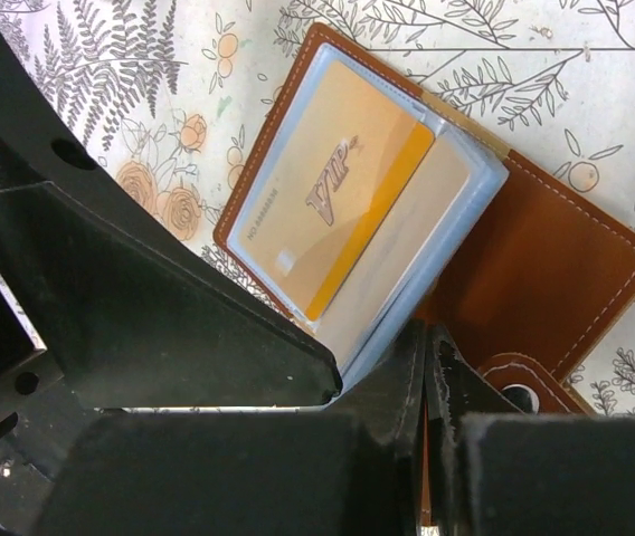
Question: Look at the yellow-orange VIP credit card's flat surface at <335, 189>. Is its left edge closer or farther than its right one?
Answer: Farther.

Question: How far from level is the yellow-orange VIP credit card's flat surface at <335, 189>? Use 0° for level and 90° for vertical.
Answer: 4 degrees.

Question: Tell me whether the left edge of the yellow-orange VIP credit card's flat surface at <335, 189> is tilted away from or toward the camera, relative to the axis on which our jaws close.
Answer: Away from the camera.

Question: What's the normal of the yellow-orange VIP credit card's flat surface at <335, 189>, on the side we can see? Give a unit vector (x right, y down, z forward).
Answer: [-0.70, 0.00, -0.71]

